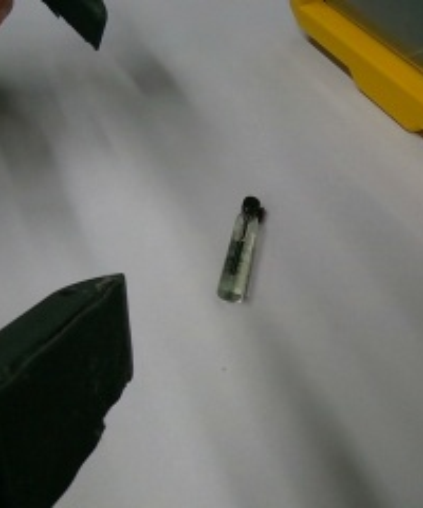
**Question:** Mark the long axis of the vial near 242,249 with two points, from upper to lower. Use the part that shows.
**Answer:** 255,197 and 229,301

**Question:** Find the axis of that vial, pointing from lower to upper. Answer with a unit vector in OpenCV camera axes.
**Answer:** x=0.24, y=-0.82, z=0.52

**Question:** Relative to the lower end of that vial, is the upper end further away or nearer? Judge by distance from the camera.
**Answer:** further away

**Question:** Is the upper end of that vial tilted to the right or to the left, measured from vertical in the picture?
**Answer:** right

